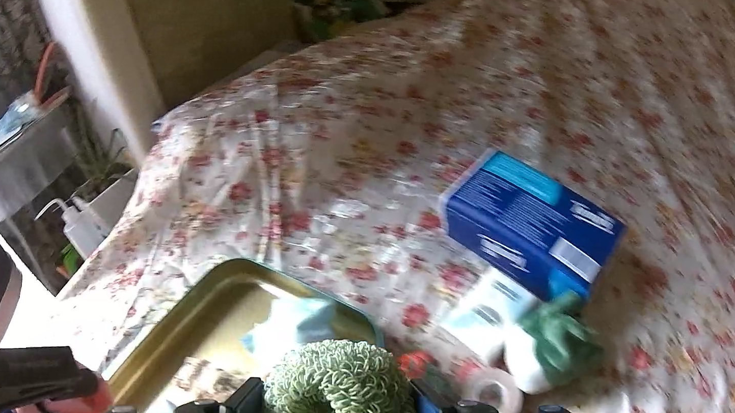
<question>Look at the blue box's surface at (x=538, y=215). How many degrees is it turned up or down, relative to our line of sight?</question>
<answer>40 deg up</answer>
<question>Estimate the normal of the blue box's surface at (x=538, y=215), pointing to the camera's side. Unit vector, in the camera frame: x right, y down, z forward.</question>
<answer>x=-0.21, y=-0.64, z=-0.74</answer>
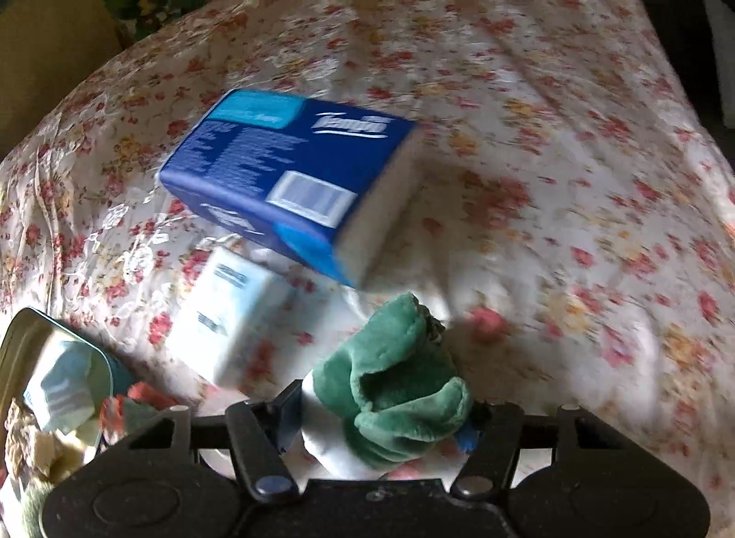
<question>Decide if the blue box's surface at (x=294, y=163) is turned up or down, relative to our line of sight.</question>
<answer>up</answer>
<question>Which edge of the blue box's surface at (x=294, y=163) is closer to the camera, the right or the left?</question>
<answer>the right edge</answer>
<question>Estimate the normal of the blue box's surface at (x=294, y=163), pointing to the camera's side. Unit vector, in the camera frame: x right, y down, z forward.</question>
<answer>x=-0.14, y=-0.40, z=-0.91</answer>
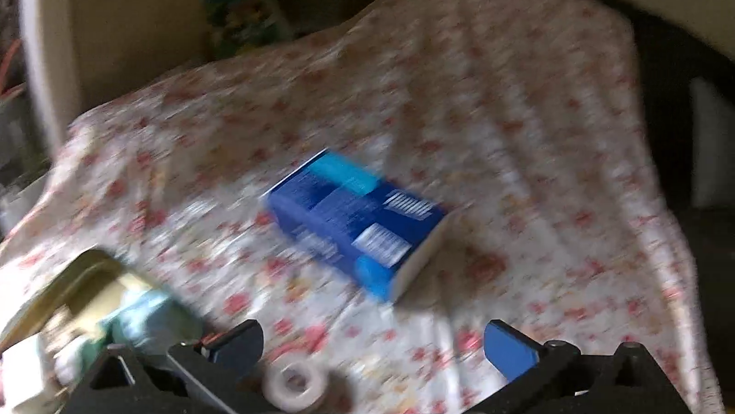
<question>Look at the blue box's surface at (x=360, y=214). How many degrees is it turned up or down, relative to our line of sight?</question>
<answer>42 deg up</answer>
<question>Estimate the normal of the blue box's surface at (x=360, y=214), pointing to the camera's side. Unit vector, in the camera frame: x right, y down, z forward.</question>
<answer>x=0.00, y=-0.69, z=-0.72</answer>
